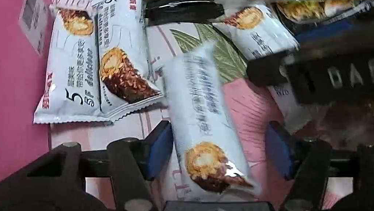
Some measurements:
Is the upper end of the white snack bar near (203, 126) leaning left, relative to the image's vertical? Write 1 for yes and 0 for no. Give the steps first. Ends: upper (184, 47); lower (223, 203)
Result: 1
